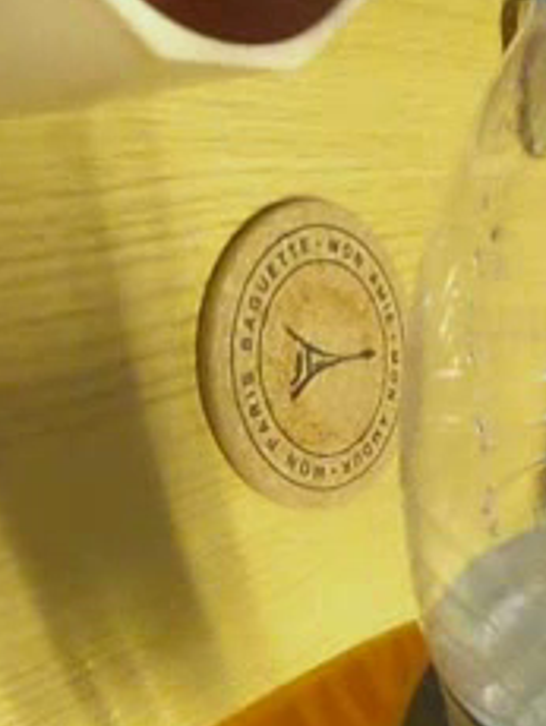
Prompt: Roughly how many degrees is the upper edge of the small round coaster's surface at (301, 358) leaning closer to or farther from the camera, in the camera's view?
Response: farther by 5°

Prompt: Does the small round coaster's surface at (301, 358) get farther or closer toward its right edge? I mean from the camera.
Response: farther

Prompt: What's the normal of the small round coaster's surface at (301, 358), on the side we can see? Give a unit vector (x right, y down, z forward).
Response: [0.76, -0.05, -0.65]

